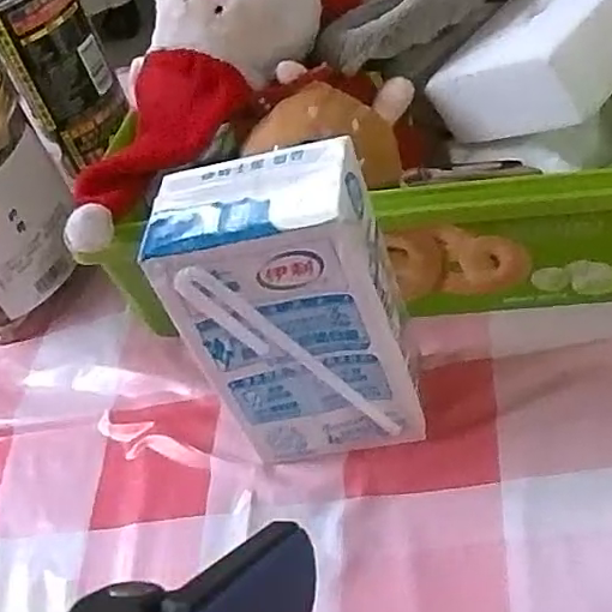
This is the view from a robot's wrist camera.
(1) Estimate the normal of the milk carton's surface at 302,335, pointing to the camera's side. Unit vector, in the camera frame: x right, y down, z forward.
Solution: (-0.05, 0.70, -0.71)
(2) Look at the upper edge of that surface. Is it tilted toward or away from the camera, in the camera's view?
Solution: toward the camera
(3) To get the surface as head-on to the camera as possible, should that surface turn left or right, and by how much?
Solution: turn it 4° right
